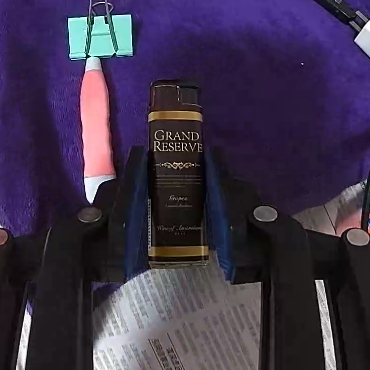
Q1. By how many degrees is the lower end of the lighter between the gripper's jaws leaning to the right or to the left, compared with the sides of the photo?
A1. Right by 1 degree

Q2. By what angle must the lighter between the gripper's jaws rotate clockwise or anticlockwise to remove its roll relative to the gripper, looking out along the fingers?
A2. Turn it clockwise by 1 degree

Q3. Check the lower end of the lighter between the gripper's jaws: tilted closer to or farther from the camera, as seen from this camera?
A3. Closer

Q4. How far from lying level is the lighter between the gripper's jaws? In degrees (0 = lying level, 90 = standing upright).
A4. 4 degrees

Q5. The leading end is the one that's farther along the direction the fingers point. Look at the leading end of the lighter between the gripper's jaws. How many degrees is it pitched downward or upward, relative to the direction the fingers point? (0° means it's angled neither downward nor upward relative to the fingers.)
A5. Up by 46 degrees

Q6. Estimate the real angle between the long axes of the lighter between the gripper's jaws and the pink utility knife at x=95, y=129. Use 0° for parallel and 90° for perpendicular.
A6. 10 degrees

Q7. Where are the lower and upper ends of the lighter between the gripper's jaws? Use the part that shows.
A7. x=177, y=264 and x=174, y=80

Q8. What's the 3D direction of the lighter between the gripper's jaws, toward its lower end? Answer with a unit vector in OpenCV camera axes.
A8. (0.03, 0.99, -0.15)

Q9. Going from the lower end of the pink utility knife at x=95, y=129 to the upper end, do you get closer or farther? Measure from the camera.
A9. Farther

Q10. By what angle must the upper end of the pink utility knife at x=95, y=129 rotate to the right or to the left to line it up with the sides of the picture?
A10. Turn it right by 4 degrees

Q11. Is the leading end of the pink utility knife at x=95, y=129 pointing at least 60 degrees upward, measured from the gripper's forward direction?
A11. No

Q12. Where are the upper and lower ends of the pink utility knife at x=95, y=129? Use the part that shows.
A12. x=92, y=57 and x=101, y=202

